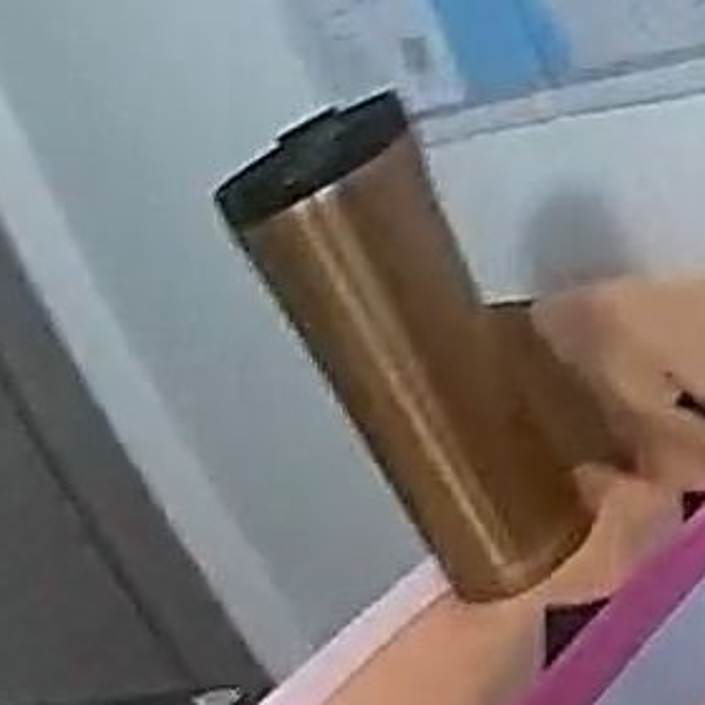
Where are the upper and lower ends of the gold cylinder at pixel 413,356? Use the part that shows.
298,126 and 537,582
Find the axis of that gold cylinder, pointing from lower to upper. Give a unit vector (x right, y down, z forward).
x=-0.48, y=-0.84, z=-0.27
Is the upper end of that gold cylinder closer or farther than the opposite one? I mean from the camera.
closer
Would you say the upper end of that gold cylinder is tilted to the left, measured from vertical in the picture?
yes
